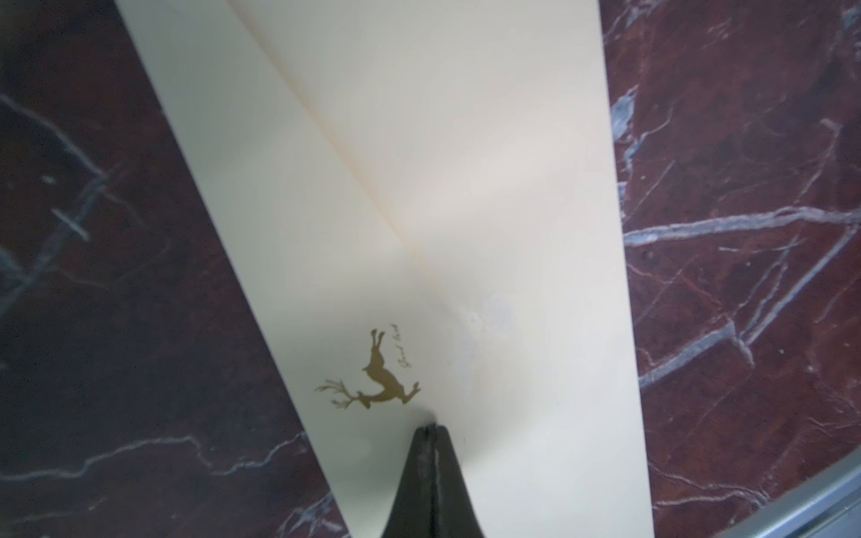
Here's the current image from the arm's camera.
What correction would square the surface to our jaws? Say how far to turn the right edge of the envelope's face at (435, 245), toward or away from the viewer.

turn it toward the viewer by 8°

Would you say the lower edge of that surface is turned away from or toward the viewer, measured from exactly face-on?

away from the viewer

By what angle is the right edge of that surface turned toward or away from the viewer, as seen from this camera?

away from the viewer by 9°

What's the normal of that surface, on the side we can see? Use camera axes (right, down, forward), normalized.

(0.14, 0.22, -0.96)

